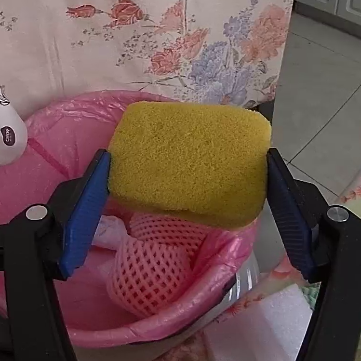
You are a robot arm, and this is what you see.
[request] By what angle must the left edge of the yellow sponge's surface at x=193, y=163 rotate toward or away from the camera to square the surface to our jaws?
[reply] turn it toward the camera by 4 deg
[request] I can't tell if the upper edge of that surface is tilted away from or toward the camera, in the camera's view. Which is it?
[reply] away
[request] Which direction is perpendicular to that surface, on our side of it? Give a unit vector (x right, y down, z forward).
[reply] (-0.08, -0.33, -0.94)
